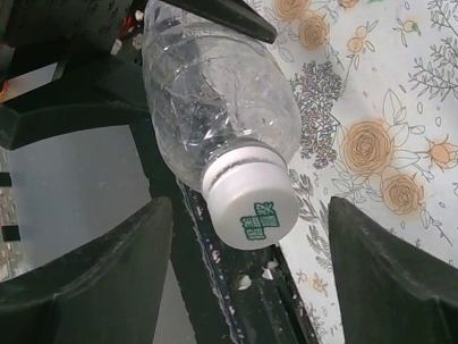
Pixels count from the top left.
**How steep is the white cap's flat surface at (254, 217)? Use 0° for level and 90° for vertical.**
61°

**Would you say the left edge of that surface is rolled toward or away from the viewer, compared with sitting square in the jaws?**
toward

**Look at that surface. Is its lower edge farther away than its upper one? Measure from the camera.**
yes

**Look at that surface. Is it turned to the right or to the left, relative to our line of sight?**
right

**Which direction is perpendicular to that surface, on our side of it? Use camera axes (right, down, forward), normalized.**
(0.11, 0.55, -0.83)

